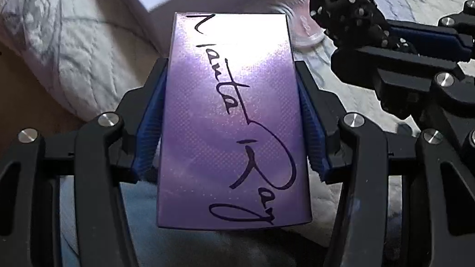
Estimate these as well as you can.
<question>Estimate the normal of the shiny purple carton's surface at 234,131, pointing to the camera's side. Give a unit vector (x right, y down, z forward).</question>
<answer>x=0.08, y=-0.26, z=-0.96</answer>
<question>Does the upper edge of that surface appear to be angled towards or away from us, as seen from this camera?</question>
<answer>away</answer>
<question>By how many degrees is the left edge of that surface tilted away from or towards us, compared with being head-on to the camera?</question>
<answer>4 deg towards</answer>
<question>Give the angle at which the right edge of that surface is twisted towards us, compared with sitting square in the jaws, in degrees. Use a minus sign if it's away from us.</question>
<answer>-2</answer>
